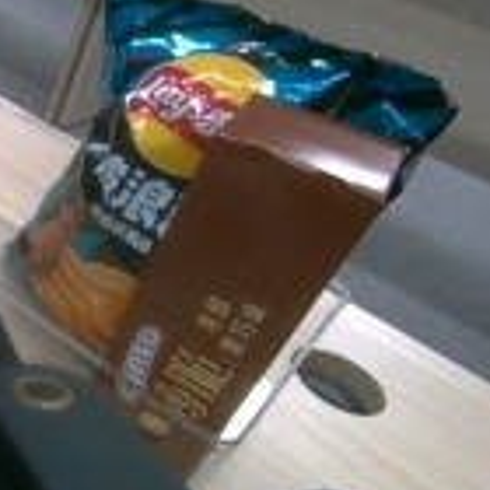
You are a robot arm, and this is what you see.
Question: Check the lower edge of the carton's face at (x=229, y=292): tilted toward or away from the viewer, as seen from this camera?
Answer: away

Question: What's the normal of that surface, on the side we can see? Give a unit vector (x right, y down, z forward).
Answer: x=-0.25, y=0.42, z=-0.87

